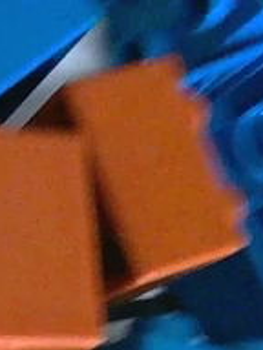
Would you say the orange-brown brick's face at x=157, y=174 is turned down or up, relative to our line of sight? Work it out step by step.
Normal (right, down, forward): [0.57, -0.40, -0.72]
Result: up
